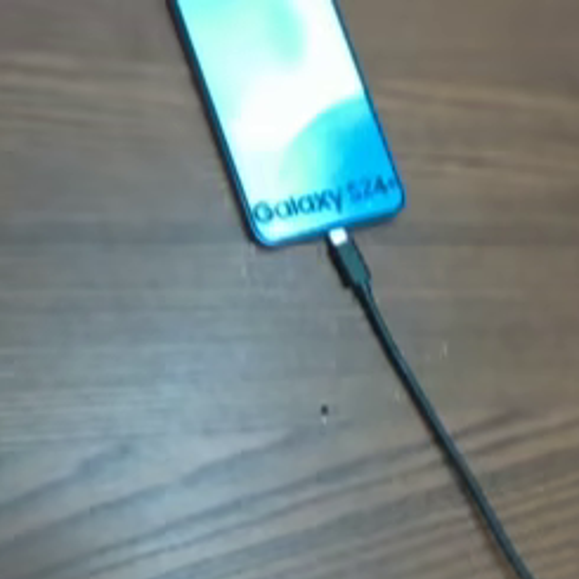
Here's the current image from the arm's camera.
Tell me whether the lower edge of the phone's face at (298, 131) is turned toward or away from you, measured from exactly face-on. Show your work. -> Normal (right, down, forward): (0.24, -0.30, -0.92)
Result: toward
